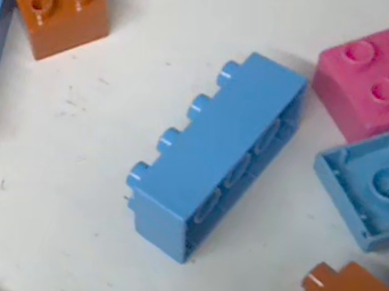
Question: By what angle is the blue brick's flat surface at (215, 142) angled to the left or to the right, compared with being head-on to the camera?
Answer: Right by 3°

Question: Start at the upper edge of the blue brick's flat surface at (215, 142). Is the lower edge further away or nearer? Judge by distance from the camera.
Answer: Nearer

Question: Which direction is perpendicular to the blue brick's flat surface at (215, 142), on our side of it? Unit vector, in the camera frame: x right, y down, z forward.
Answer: [0.02, -0.52, -0.86]

